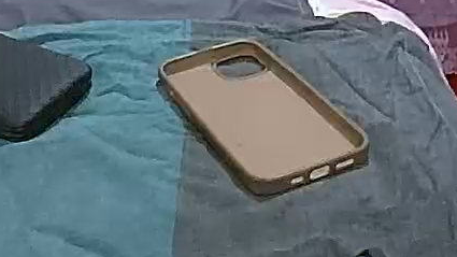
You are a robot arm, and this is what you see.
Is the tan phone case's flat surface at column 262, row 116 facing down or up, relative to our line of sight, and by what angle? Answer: up by 58°
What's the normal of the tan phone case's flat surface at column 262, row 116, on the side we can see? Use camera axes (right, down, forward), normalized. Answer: [-0.02, -0.84, -0.55]
